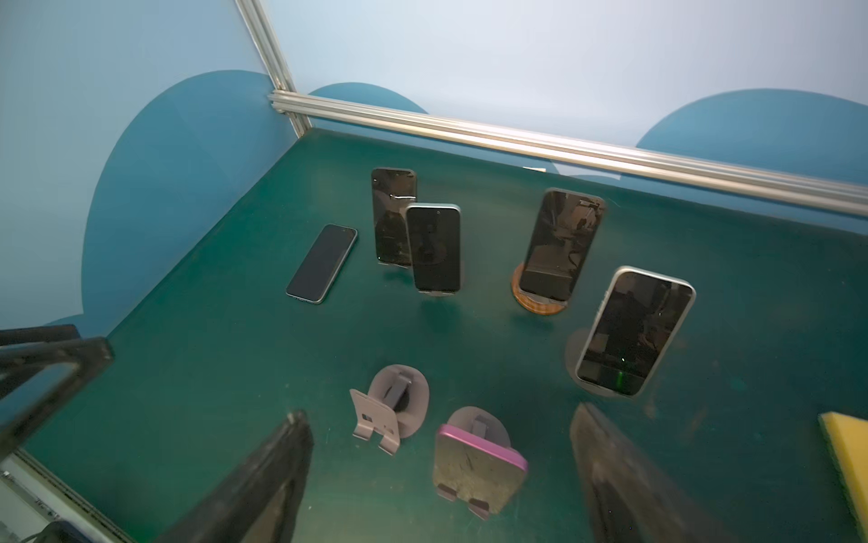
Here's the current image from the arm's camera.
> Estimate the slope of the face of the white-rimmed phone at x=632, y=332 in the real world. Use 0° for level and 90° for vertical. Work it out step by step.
Normal (right, down, forward): (-0.31, 0.46, -0.83)
Up: (-0.07, -0.55, -0.84)
Result: 62°
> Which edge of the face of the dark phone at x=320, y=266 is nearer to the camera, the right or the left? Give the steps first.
Normal (right, down, forward): (-0.08, -0.54, -0.84)
Result: Right
